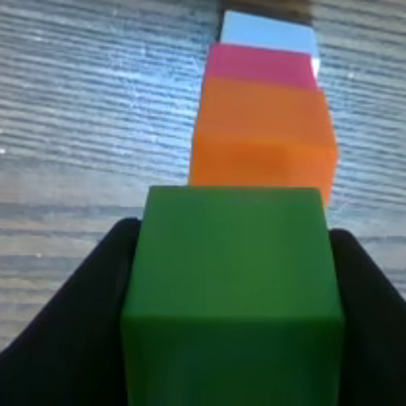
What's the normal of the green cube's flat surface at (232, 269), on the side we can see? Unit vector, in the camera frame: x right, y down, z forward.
(-0.01, -0.72, -0.70)

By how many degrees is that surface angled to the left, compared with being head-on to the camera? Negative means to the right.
-2

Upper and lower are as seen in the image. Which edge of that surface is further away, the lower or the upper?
the upper edge

